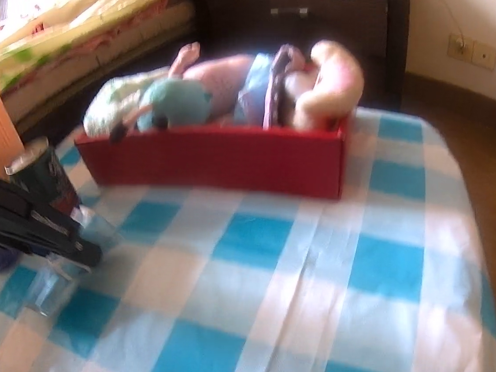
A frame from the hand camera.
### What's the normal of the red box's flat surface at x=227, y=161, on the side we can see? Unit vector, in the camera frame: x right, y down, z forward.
x=-0.31, y=0.62, z=-0.72

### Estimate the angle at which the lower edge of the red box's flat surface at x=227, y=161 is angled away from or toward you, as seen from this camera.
38° away.

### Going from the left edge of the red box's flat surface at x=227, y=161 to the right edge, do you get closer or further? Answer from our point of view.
Closer.

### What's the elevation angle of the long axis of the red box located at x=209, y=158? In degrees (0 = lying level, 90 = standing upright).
1°.

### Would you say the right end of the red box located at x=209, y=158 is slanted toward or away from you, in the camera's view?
Toward.

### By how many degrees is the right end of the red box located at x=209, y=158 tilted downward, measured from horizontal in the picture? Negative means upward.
1

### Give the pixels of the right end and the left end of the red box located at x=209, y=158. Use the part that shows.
x=344, y=168 and x=75, y=166

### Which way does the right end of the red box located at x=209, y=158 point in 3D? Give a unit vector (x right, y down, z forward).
x=0.94, y=0.07, z=-0.35

